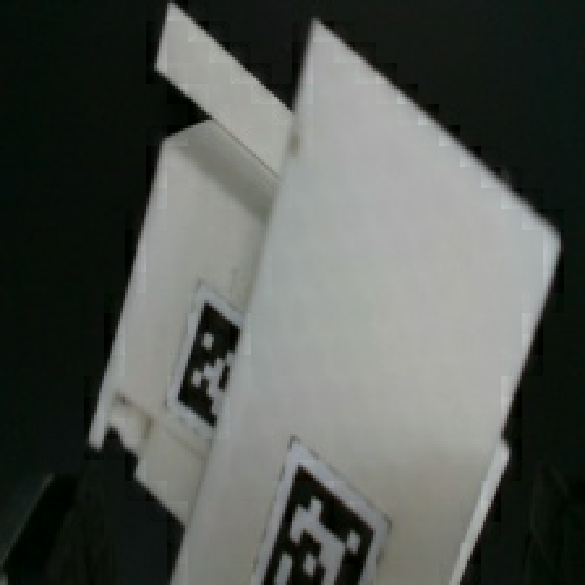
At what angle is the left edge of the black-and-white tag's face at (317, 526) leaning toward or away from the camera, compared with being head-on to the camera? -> Toward by 6°.
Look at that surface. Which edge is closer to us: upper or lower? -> Upper.
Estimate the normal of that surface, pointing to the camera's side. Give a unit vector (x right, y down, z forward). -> x=0.03, y=0.22, z=-0.97
